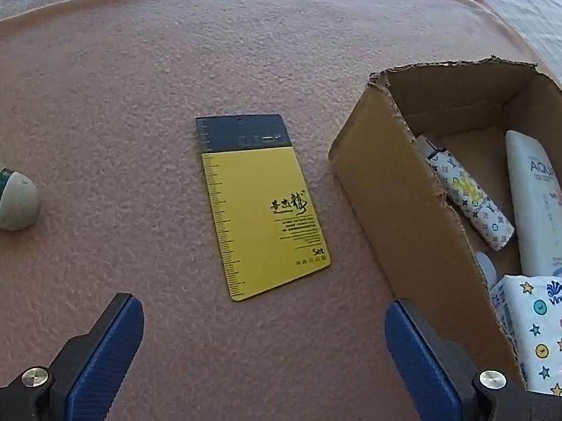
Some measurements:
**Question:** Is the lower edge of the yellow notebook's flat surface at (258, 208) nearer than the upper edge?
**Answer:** Yes

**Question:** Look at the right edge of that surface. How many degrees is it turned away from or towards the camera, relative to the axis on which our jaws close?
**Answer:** Away by 10°

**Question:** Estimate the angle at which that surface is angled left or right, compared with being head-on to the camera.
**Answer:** Right by 11°

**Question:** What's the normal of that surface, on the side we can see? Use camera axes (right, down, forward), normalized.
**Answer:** (0.23, -0.44, -0.87)

